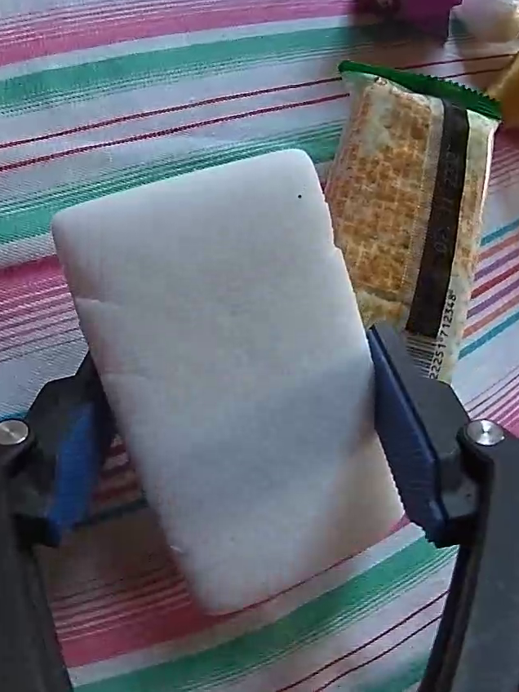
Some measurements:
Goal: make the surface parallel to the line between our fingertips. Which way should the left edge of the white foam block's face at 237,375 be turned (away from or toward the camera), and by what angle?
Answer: turn it away from the camera by 15°
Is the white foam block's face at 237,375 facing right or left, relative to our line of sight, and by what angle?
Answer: right by 15°
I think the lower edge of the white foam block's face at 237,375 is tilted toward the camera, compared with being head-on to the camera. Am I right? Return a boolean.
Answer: false
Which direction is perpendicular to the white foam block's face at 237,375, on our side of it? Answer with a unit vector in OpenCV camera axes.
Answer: (0.29, 0.14, -0.95)
